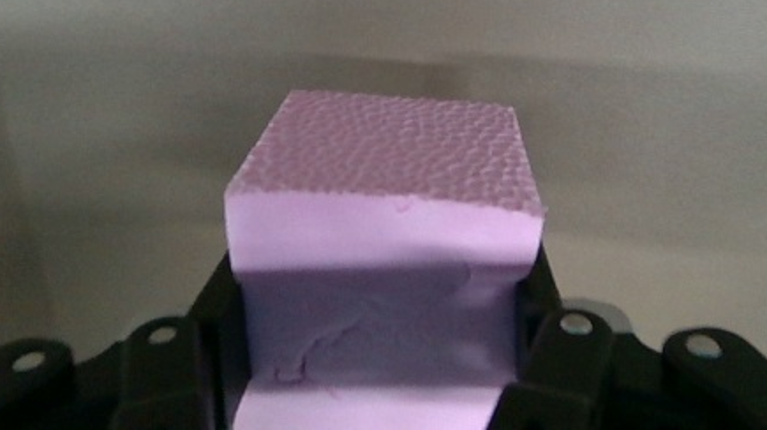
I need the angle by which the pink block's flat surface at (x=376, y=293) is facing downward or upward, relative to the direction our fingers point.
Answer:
downward by 4°
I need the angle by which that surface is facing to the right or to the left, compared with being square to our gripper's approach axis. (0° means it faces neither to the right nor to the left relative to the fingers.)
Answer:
0°
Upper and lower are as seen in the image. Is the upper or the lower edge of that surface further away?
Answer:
the lower edge
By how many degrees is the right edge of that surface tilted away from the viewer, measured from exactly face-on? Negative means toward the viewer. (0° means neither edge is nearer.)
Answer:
-4
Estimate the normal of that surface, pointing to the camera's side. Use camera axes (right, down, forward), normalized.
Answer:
[-0.06, 0.46, -0.88]
